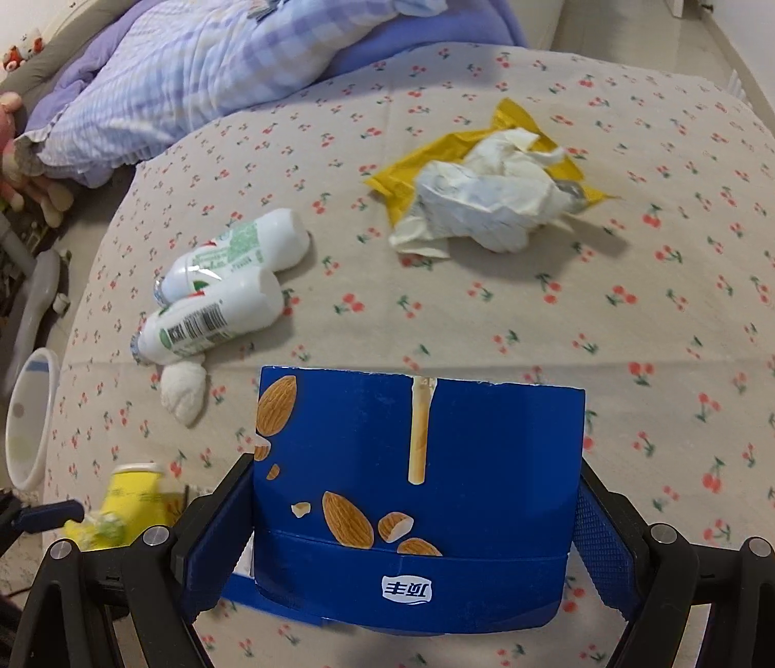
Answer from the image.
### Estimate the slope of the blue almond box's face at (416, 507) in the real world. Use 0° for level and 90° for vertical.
12°

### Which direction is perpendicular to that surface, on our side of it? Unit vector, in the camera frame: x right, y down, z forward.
(-0.14, -0.24, -0.96)

